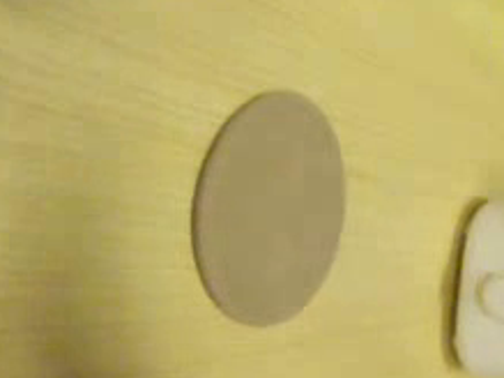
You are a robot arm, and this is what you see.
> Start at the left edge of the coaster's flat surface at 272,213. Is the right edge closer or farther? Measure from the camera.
farther
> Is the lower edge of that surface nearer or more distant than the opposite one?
more distant
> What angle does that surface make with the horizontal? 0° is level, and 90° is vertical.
3°
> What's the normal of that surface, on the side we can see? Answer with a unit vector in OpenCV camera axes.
(0.81, 0.13, -0.57)
